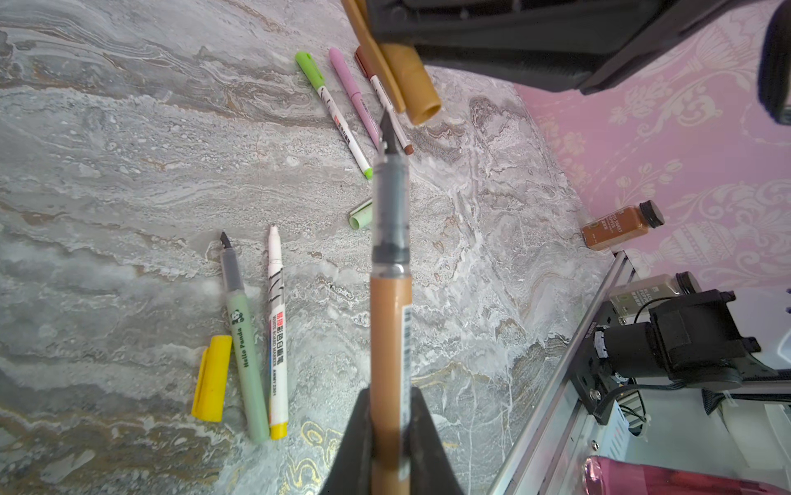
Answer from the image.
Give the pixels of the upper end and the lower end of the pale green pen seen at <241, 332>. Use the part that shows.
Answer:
<223, 232> and <262, 443>
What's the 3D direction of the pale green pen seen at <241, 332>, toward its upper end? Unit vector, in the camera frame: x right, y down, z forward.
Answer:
x=-0.32, y=-0.92, z=0.21
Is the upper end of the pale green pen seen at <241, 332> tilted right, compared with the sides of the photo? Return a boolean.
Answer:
false
